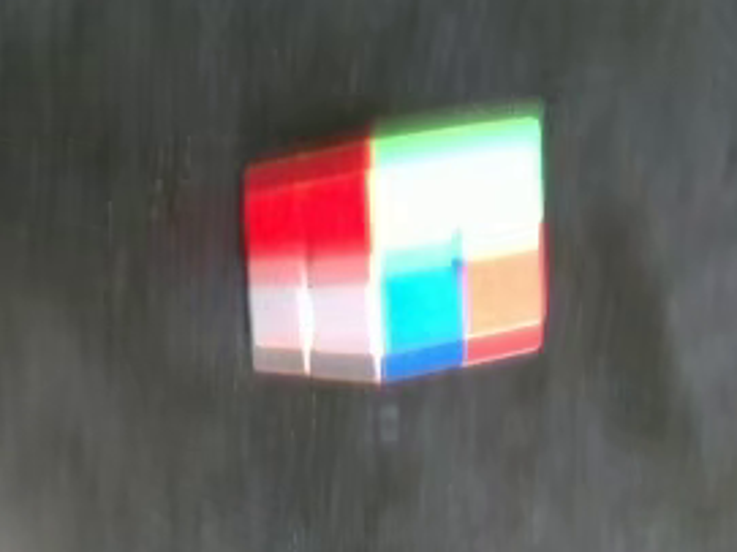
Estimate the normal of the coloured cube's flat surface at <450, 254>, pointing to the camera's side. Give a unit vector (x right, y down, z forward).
x=0.62, y=0.01, z=-0.79

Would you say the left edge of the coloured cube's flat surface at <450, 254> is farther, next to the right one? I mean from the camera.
no

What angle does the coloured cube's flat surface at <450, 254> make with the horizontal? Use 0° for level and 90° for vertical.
4°

